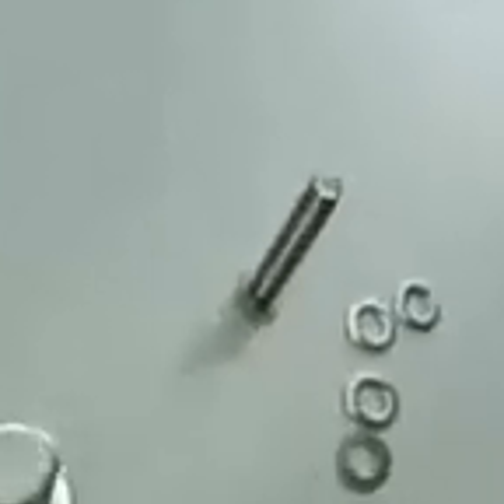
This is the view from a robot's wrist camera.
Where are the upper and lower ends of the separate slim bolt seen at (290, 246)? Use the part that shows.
(332, 176) and (246, 315)

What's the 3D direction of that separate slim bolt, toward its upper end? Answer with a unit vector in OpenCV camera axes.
[0.31, -0.53, -0.79]

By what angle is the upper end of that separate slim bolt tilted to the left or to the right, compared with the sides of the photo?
Right by 32°.

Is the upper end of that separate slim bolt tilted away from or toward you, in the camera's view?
Toward.

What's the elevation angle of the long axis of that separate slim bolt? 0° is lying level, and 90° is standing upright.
89°.

